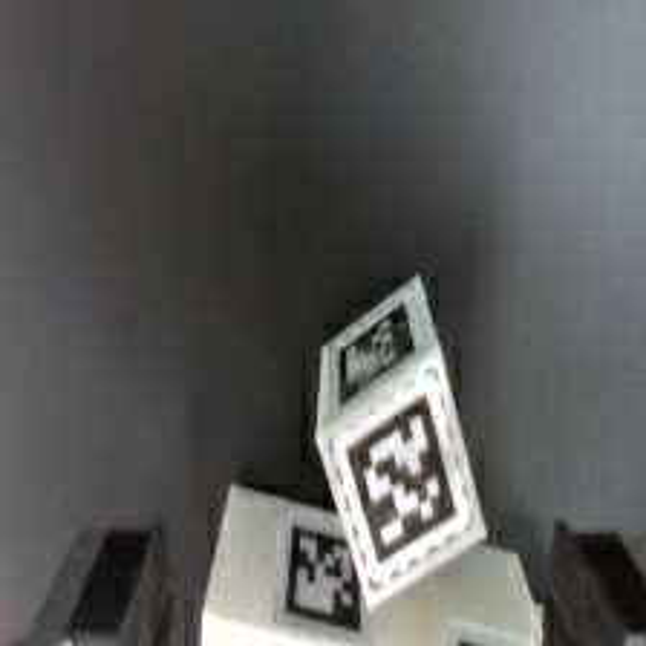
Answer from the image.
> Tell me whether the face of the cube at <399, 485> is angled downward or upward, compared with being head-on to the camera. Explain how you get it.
Normal (right, down, forward): (-0.04, 0.34, -0.94)
Result: Down.
